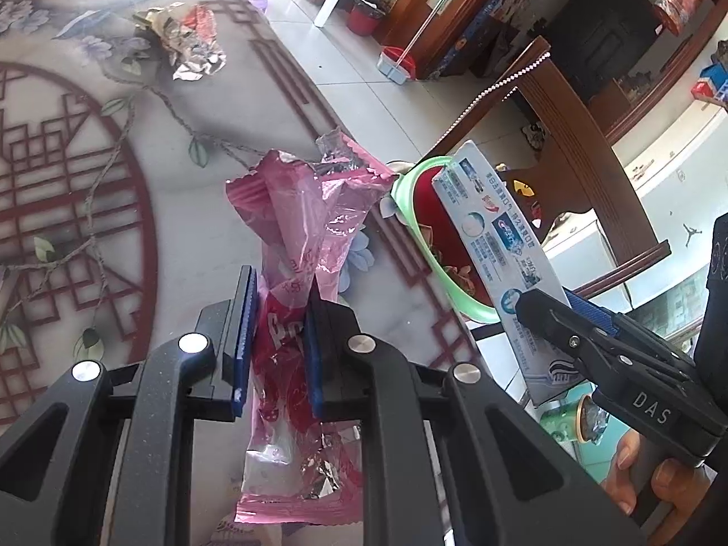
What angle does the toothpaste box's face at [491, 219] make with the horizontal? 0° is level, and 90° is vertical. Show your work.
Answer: Normal (right, down, forward): x=-0.45, y=-0.06, z=-0.89
Up: x=0.53, y=-0.33, z=-0.78
Result: 62°
